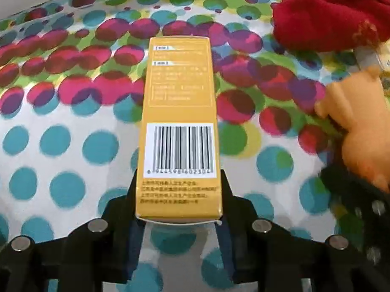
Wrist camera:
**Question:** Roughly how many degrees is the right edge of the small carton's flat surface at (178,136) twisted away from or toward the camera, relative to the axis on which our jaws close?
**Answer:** toward the camera by 1 degree

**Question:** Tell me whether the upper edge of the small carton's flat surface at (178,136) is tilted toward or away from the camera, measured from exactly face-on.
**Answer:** away from the camera

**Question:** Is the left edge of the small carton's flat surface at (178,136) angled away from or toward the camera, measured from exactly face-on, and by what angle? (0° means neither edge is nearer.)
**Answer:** 0 degrees

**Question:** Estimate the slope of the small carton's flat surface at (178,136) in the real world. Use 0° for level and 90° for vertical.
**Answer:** 2 degrees

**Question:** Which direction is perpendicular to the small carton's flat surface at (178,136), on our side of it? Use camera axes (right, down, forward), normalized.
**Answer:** [0.05, -0.40, -0.91]

